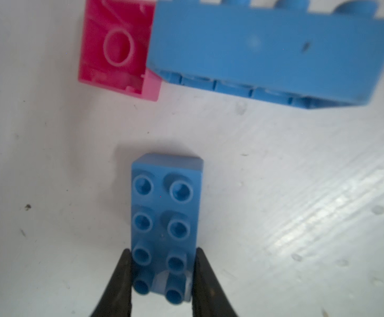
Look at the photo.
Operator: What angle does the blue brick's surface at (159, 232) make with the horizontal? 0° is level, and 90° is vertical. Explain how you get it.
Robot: Normal (right, down, forward): [-0.04, 0.18, -0.98]
Up: [-0.11, 0.20, -0.97]
Result: 4°.
